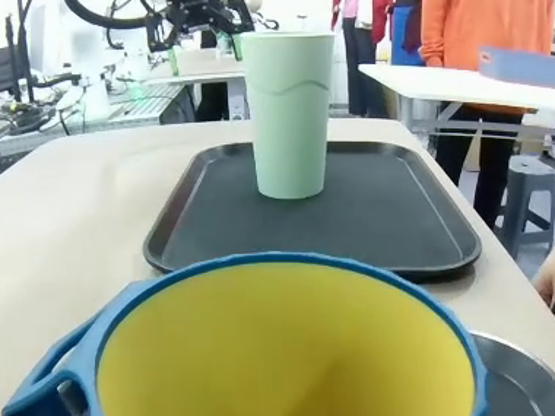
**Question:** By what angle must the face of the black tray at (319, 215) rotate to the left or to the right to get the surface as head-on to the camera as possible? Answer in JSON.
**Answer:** {"turn": "none", "degrees": 0}

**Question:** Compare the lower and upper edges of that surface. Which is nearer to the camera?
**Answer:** The lower edge

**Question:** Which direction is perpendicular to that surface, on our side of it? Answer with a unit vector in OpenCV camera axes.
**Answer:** [-0.04, -0.93, -0.37]

